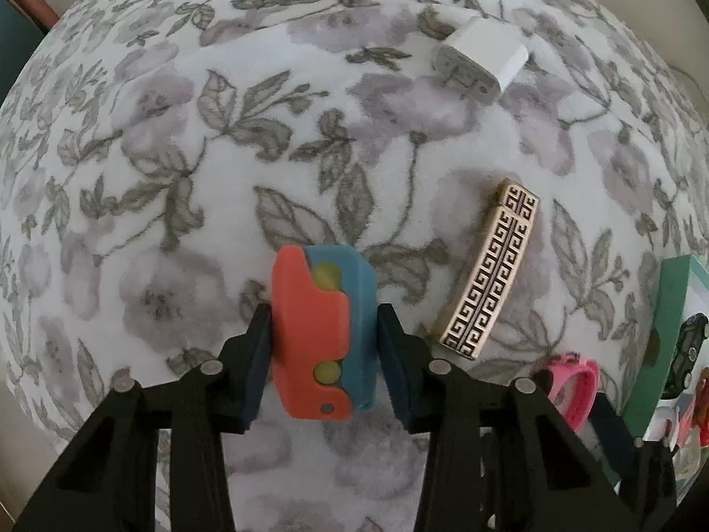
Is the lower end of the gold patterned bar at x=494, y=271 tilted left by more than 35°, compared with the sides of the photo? no
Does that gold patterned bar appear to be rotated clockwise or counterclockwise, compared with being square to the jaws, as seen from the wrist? clockwise
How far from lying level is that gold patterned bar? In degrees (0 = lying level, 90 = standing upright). 1°
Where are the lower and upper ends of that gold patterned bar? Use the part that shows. x=456, y=354 and x=522, y=185
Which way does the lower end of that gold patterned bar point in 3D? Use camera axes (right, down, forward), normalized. (-0.46, 0.89, -0.06)
